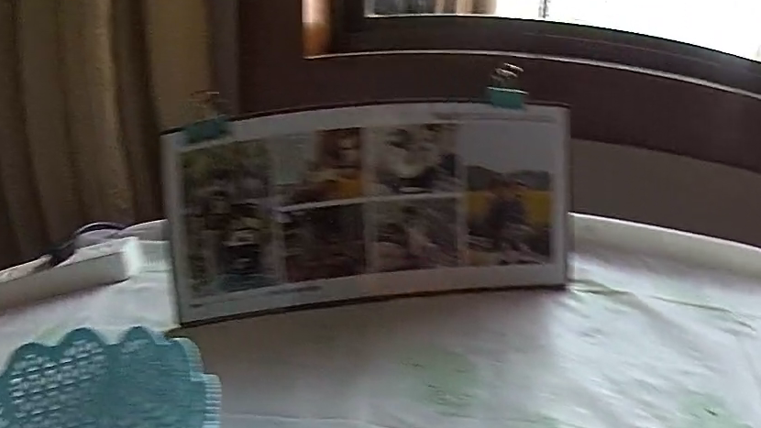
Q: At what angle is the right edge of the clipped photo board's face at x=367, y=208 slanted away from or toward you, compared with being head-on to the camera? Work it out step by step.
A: Normal (right, down, forward): x=0.08, y=-0.04, z=-1.00
Result: Away by 3°.
